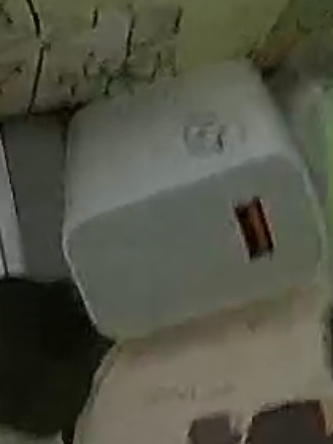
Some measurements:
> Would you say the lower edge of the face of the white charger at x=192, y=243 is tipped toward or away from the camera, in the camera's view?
Away.
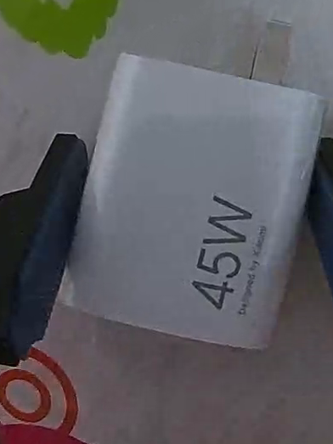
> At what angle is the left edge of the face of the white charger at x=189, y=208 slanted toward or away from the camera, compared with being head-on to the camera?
3° away.
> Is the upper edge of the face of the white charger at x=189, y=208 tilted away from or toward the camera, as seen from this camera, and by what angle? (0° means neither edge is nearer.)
2° toward.
